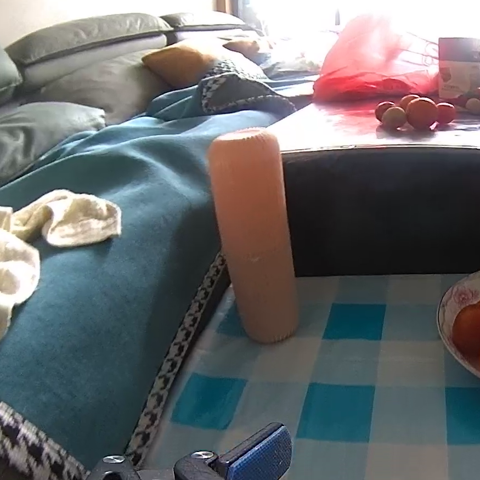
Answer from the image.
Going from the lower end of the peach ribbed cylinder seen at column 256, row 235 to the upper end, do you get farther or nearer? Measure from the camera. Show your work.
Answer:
Ends: upper column 241, row 130; lower column 279, row 340
Axis, lower to upper (right, down, forward): [-0.21, -0.90, -0.39]
Result: Nearer
